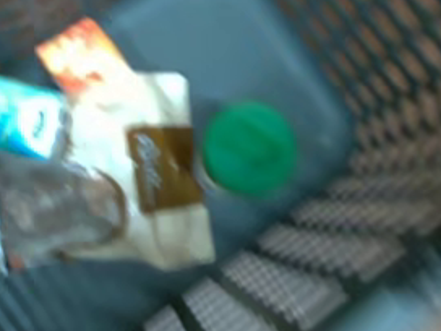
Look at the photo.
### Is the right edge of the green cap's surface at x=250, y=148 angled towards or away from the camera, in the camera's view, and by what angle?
Away from the camera by 11 degrees

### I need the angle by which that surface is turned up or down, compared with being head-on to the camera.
Up by 12 degrees

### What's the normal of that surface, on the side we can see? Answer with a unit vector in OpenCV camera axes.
(0.13, -0.17, -0.98)

